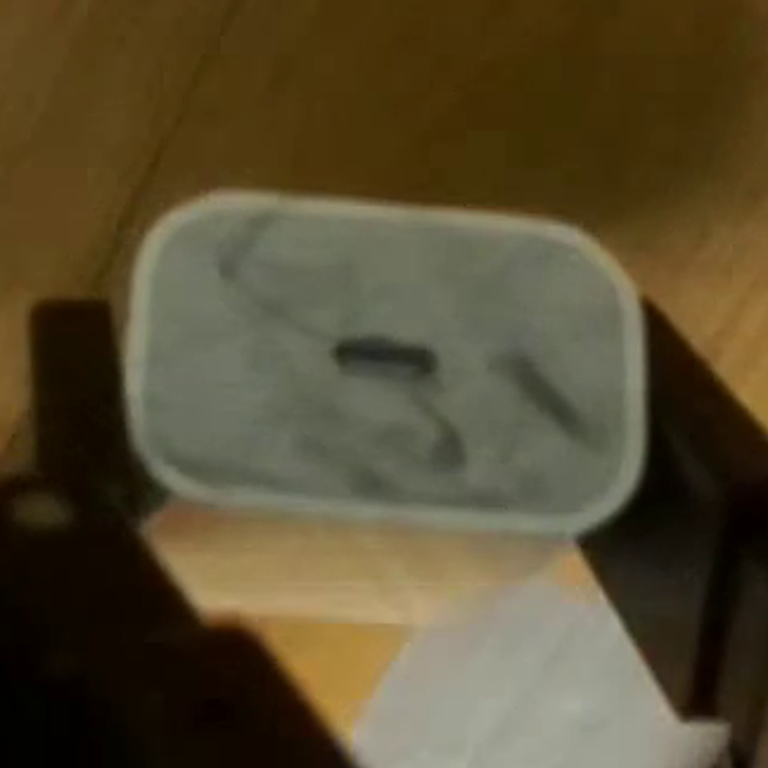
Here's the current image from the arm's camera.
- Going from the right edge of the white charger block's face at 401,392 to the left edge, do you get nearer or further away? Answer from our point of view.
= nearer
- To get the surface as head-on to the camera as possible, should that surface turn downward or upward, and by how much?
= turn it 26 degrees down
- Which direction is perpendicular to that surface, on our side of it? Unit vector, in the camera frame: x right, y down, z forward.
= x=0.18, y=-0.43, z=-0.88
